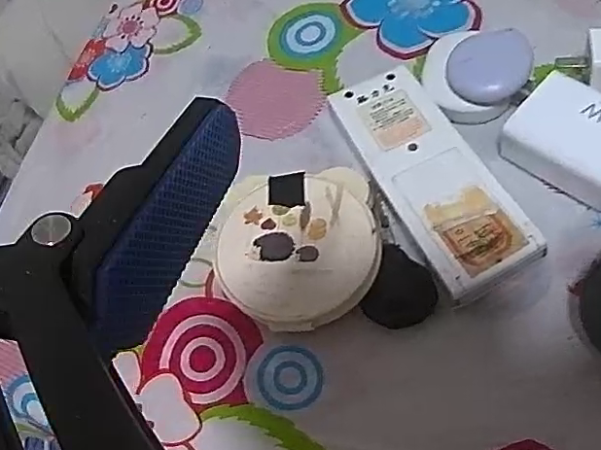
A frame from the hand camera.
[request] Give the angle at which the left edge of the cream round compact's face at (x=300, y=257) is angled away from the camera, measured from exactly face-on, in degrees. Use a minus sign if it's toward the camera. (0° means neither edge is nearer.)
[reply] 20
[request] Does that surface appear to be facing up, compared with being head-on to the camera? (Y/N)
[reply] Y
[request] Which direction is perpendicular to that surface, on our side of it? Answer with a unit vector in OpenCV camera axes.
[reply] x=-0.30, y=-0.49, z=-0.82
